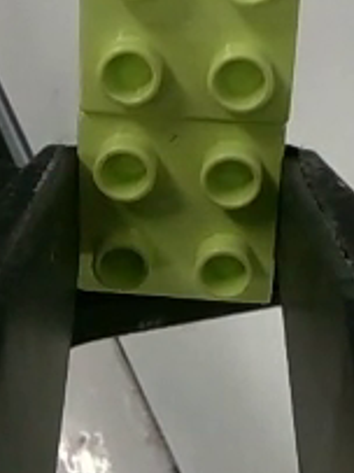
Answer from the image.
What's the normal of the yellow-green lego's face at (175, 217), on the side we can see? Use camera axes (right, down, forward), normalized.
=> (-0.07, 0.53, -0.85)
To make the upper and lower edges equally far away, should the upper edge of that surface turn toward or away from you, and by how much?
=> turn it away from me by 31 deg
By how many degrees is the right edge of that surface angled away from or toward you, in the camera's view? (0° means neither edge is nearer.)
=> toward me by 5 deg
